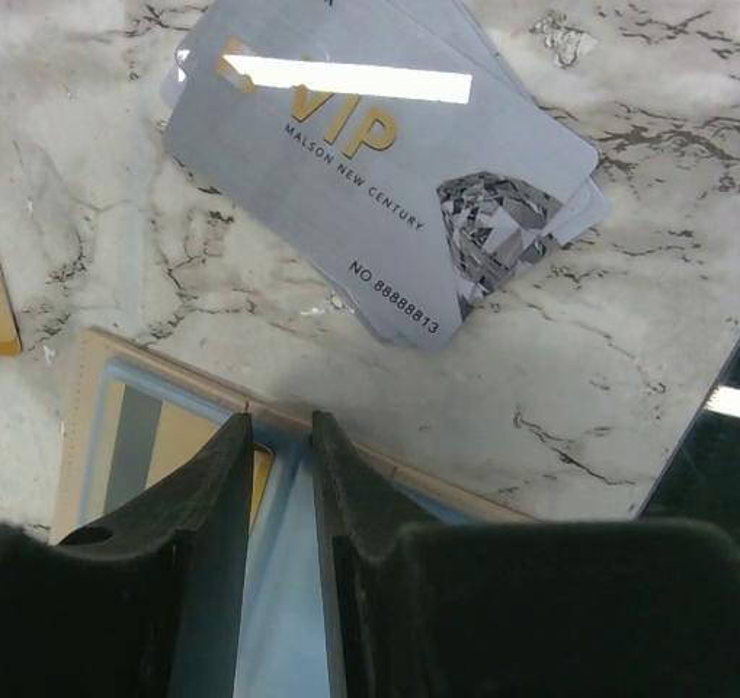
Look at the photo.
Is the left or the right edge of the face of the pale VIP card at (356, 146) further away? The left edge.
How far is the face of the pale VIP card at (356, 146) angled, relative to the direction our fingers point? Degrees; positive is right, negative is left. -24
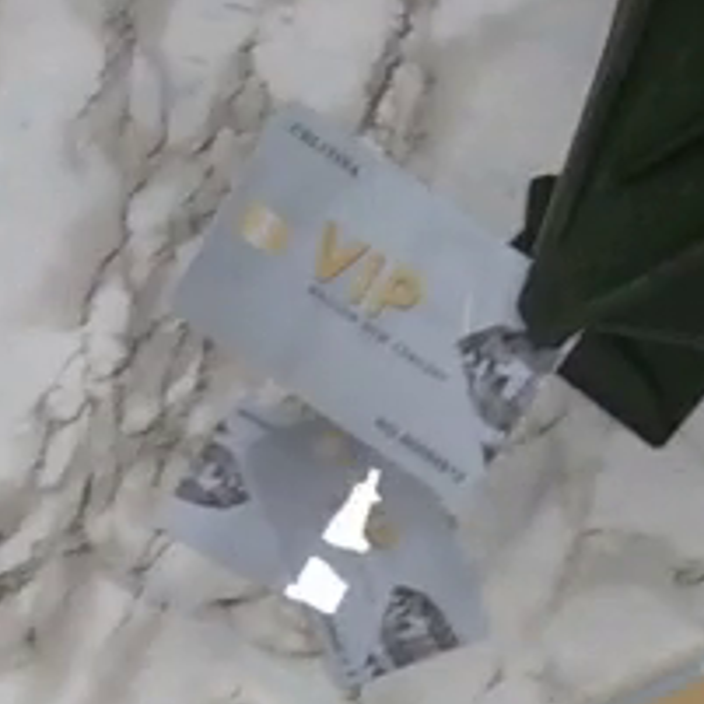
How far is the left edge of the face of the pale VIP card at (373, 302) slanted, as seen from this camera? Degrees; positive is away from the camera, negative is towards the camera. 1
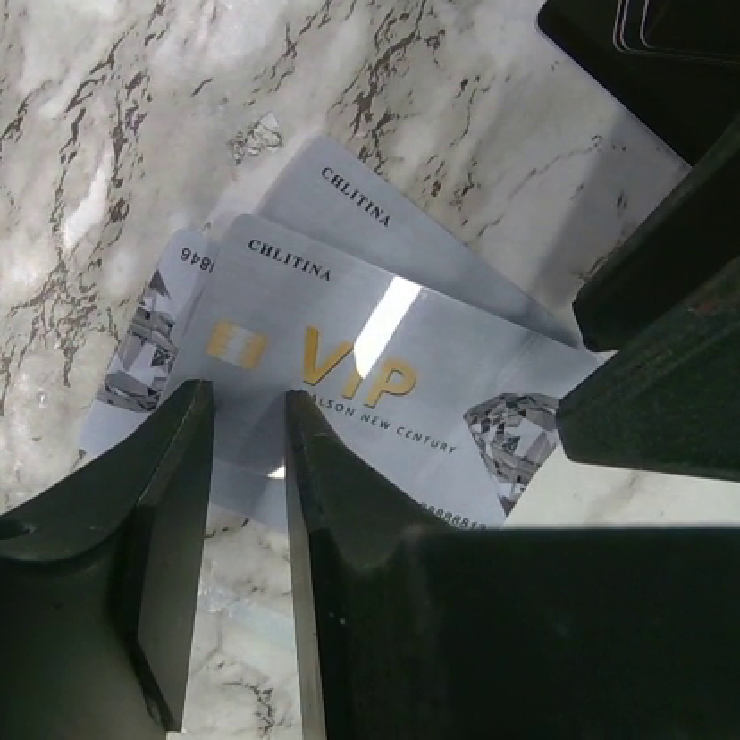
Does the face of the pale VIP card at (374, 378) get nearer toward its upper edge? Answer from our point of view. Yep.
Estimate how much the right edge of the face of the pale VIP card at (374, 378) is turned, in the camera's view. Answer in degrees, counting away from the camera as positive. 13
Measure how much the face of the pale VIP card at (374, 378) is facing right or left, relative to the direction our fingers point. 6 degrees right.
